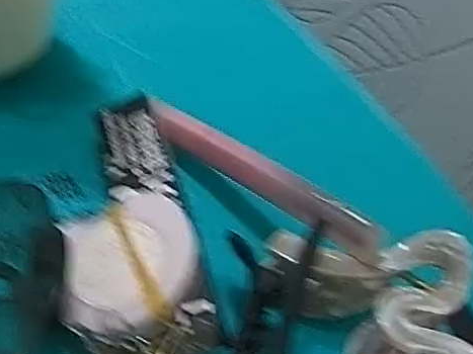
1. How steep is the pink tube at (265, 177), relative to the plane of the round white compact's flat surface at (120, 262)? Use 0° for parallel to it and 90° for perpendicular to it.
11°
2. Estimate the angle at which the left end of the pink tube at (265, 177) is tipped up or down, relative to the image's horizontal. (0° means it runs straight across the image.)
Up by 31°
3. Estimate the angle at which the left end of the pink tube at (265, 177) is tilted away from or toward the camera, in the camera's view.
Away by 22°
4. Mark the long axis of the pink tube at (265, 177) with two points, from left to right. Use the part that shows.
(147, 111) and (380, 249)
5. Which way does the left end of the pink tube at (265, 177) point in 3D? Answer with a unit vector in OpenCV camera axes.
(-0.80, -0.46, 0.39)
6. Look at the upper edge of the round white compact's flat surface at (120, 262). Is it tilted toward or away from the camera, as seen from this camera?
Away
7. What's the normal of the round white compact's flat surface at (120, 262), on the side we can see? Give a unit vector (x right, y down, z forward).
(0.22, -0.61, -0.76)
